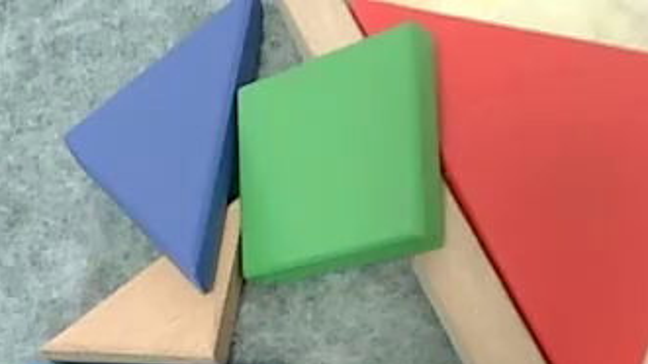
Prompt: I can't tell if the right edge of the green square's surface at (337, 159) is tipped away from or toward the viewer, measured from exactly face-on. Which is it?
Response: toward the viewer

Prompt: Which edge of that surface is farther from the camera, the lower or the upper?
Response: the upper edge

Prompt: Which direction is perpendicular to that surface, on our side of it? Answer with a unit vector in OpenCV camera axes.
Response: [-0.45, -0.30, -0.84]

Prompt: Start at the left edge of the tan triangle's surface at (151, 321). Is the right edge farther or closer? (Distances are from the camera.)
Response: closer

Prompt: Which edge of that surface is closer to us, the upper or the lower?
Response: the lower edge

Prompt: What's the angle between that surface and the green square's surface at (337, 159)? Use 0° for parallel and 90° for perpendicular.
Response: 20°

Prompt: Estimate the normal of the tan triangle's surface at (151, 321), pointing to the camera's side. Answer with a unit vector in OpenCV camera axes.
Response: [-0.27, -0.59, -0.76]

